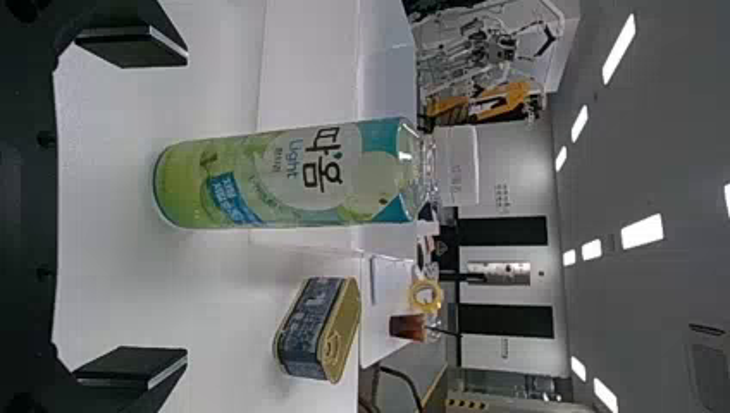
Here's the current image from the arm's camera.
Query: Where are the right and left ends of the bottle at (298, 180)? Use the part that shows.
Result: (426, 171) and (154, 191)
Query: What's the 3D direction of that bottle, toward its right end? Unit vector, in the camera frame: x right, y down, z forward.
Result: (0.95, -0.04, -0.32)
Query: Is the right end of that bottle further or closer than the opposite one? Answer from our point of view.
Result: Closer
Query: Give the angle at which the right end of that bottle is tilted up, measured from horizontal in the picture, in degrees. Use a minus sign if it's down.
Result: 4
